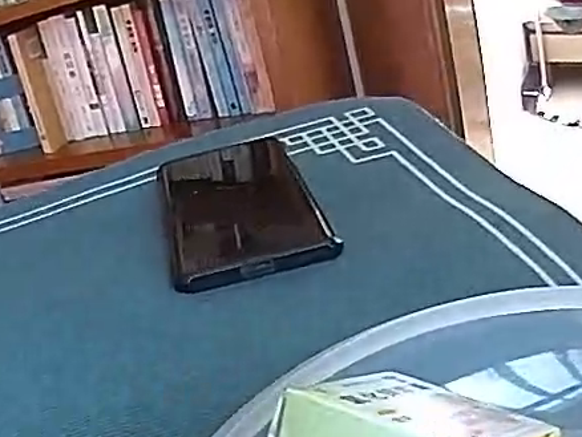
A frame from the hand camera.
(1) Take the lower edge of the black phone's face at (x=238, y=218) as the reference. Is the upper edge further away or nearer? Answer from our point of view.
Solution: Further away.
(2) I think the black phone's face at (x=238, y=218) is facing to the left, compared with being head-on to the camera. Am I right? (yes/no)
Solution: Yes.
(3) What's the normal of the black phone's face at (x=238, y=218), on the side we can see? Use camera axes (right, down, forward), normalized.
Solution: [-0.17, -0.89, -0.42]
